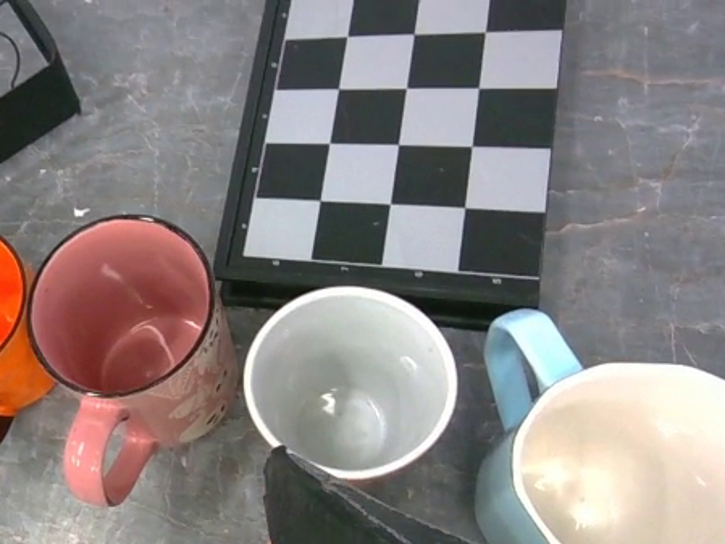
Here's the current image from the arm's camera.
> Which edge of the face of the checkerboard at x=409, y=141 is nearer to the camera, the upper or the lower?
the lower edge
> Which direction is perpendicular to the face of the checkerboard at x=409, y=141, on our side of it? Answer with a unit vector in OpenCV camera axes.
x=0.05, y=-0.42, z=-0.90
